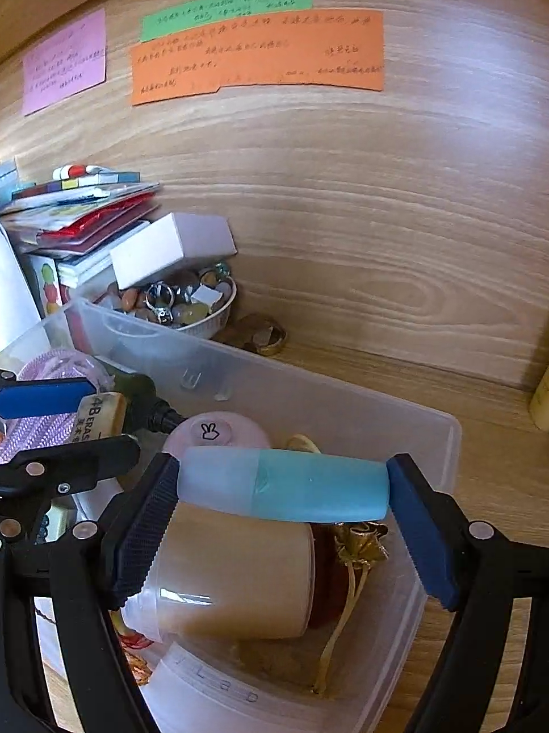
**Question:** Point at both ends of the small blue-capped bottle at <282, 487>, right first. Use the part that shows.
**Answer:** <390, 493> and <175, 473>

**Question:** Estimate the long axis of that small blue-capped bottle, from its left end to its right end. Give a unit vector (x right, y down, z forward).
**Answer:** x=0.99, y=0.06, z=-0.14

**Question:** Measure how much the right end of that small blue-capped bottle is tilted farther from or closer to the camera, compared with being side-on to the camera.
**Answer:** 5° closer

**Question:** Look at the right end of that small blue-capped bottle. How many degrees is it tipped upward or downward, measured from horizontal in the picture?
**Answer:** 5° down

